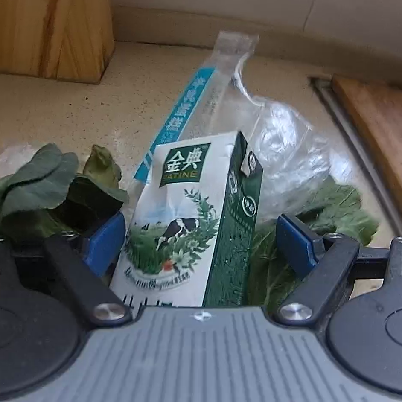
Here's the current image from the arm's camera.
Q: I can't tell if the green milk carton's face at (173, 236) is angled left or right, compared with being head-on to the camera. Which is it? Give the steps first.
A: Normal (right, down, forward): (-0.31, -0.30, -0.90)
Result: left
